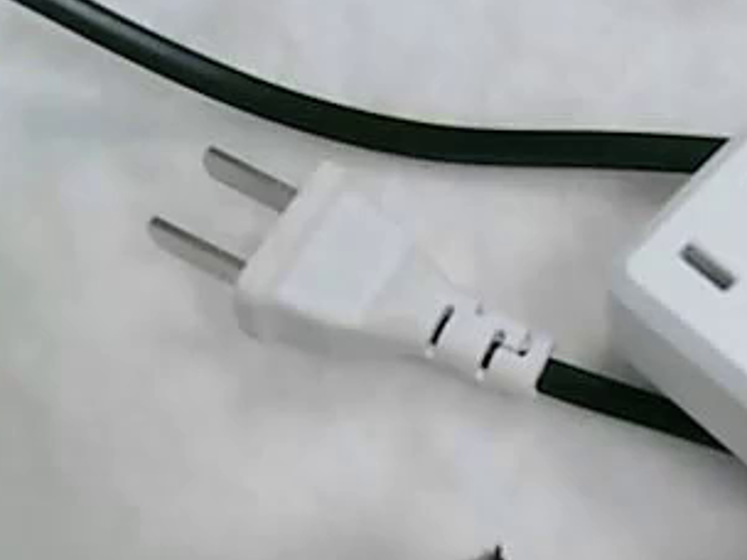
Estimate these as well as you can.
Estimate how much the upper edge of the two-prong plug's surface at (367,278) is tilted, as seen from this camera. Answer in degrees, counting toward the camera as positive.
-18

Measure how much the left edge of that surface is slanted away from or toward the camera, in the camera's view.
1 degree toward the camera

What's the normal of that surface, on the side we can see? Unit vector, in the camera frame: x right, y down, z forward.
(0.03, -0.30, -0.95)

